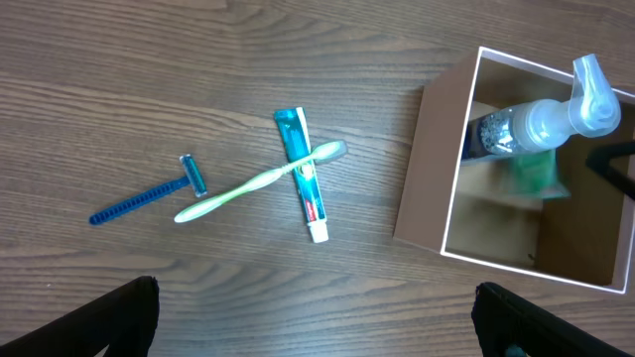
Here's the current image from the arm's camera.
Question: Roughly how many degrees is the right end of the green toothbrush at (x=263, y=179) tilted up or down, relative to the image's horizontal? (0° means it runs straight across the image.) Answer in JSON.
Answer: {"direction": "up", "degrees": 25}

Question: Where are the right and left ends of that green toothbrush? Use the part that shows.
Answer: (x=345, y=142) and (x=174, y=220)

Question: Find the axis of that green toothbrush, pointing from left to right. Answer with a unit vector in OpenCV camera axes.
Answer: [0.90, -0.42, 0.10]

